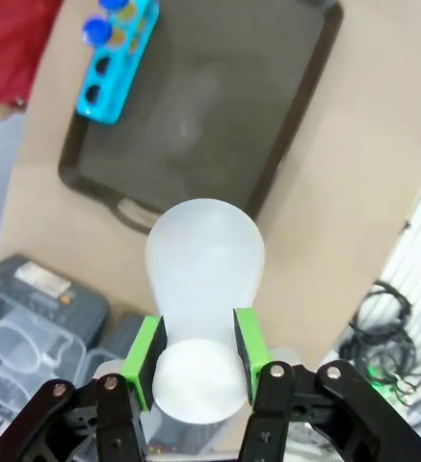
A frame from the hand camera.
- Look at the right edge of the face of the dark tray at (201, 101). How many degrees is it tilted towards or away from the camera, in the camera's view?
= 6 degrees towards the camera
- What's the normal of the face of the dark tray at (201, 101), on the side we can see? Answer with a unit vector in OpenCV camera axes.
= [-0.08, 0.30, -0.95]
